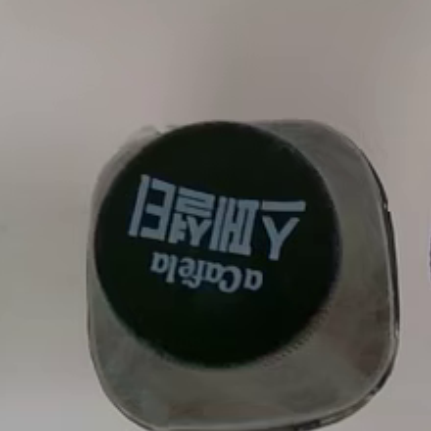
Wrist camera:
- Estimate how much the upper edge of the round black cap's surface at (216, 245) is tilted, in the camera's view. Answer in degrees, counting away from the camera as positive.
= 8
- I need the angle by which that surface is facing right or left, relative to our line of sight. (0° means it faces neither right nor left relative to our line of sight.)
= 8° left.
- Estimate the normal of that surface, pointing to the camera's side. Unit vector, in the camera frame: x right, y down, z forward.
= [-0.14, -0.17, -0.98]
